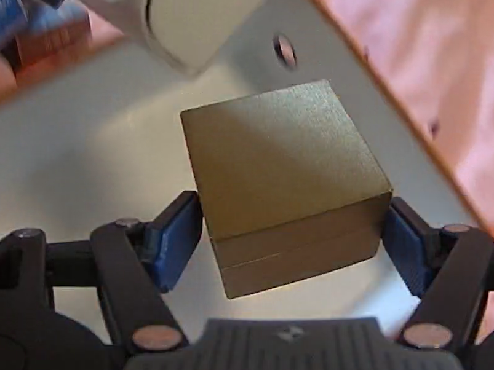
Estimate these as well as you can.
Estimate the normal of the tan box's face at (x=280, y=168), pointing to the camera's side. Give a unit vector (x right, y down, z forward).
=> x=-0.11, y=-0.53, z=-0.84
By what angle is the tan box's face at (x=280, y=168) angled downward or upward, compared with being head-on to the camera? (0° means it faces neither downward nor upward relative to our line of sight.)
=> up by 34 deg
